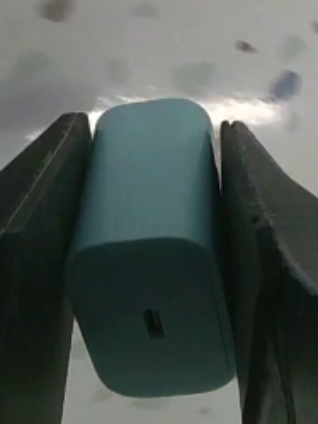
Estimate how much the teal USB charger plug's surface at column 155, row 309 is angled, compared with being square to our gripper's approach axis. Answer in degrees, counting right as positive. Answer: -1
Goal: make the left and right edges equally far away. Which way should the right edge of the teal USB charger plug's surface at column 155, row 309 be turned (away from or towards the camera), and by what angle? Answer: Turn it 3° away from the camera.
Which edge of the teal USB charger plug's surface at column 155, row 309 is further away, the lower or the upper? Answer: The lower edge.
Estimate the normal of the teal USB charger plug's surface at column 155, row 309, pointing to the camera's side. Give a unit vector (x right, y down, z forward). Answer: [-0.04, 0.63, -0.78]
